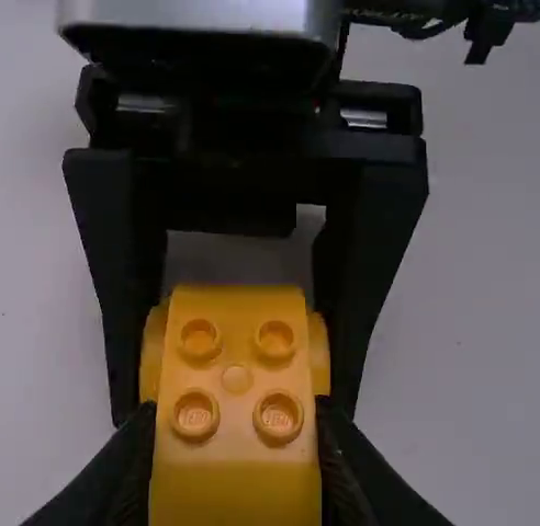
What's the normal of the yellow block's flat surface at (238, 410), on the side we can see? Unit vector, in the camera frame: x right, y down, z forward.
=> x=0.06, y=-0.63, z=-0.78
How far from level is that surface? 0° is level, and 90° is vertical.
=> 3 degrees
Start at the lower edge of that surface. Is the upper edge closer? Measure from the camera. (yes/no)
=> no
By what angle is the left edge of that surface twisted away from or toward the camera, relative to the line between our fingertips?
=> 0 degrees
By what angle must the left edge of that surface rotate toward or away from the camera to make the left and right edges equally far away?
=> 0 degrees
